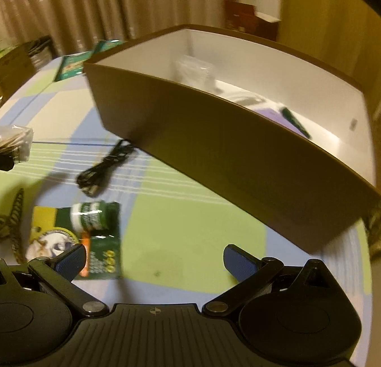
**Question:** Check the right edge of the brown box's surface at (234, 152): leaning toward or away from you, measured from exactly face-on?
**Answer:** toward

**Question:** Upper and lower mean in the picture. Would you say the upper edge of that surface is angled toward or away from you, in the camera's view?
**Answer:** toward

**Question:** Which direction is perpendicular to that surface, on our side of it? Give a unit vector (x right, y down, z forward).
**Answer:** [-0.60, 0.64, -0.48]

